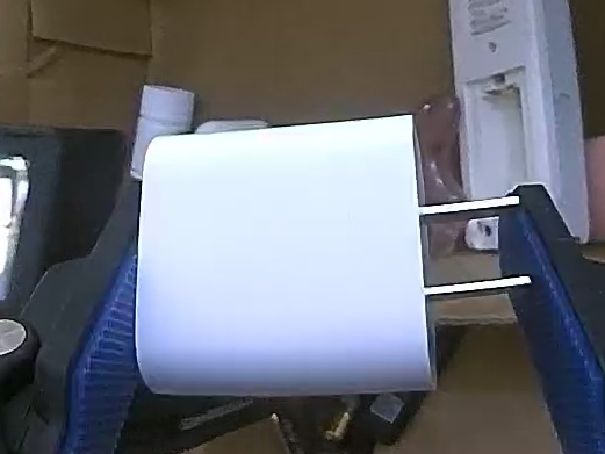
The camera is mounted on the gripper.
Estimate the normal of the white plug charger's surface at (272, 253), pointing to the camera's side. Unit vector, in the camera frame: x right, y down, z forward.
[-0.14, -0.15, -0.98]

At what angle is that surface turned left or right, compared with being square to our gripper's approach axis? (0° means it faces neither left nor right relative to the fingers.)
Left by 7°

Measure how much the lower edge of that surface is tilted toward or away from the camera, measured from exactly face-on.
Toward by 7°

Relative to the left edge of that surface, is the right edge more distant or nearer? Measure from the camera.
Nearer

